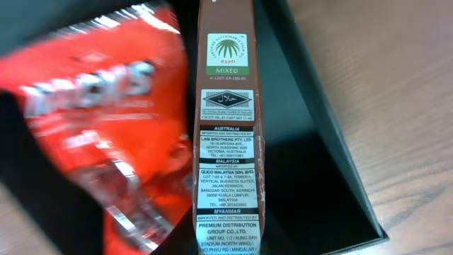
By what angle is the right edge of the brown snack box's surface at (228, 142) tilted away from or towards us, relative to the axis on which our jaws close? 1 deg towards us
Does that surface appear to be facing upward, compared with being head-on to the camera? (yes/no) Yes
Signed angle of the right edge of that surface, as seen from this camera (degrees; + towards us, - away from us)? 1
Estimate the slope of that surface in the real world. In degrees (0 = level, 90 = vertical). 37 deg
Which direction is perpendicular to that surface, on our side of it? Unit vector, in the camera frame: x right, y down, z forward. x=-0.02, y=-0.33, z=-0.94
